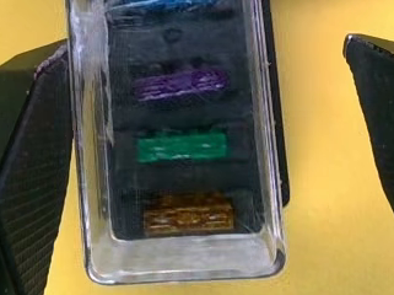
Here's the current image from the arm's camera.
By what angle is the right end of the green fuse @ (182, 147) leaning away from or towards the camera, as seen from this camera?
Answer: Towards the camera by 6°.
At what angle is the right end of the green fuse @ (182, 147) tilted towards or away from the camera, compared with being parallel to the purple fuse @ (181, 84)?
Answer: Towards the camera by 2°.
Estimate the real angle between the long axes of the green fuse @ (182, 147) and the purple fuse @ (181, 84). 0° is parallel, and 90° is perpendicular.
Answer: 5°.
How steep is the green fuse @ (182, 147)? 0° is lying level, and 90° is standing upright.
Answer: 4°.
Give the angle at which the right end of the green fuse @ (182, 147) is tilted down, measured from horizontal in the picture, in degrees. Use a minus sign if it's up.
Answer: -4
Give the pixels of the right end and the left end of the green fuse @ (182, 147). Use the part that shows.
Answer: (227, 144) and (138, 151)
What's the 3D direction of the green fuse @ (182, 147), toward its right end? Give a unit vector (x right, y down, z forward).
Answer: x=0.99, y=-0.08, z=-0.07
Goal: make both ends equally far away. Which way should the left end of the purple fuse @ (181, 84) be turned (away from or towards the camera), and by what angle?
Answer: Turn it towards the camera by 2°.
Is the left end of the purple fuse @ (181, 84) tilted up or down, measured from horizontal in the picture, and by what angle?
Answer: Down by 9°.
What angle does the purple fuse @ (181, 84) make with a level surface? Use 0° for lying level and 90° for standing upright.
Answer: 0°.
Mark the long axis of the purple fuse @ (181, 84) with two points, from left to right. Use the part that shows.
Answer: (134, 92) and (227, 77)
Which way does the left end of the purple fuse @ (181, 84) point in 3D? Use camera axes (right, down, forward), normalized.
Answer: x=-0.99, y=0.16, z=0.03
